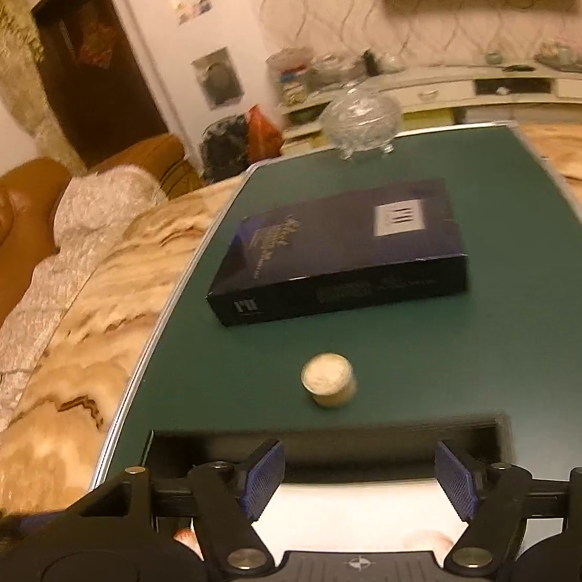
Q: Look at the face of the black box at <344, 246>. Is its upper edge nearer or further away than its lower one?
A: Further away
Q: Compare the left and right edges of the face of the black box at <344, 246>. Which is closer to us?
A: Right
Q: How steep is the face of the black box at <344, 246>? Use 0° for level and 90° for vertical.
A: 1 degree
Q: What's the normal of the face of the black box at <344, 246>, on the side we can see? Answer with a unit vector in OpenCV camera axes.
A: [-0.35, -0.72, -0.60]
